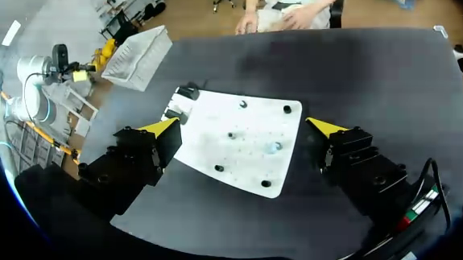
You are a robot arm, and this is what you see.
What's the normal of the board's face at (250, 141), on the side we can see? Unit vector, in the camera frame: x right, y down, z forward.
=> [-0.45, -0.32, -0.84]
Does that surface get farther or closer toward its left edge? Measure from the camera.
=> Farther.
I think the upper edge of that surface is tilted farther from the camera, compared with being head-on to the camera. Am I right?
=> Yes.
